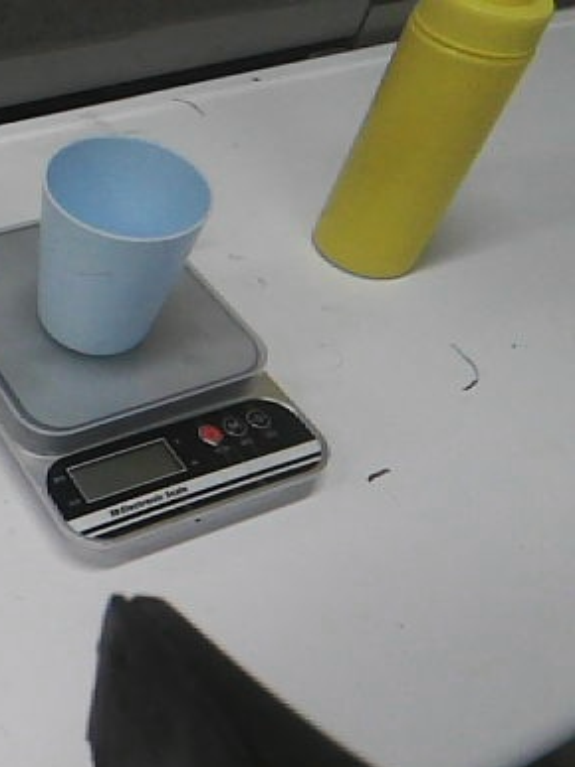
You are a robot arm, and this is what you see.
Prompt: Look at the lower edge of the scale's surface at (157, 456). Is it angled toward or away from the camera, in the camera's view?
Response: Toward the camera.

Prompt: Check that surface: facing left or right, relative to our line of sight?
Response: Right.

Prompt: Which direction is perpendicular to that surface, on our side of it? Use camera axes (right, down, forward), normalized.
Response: x=0.38, y=-0.60, z=-0.70

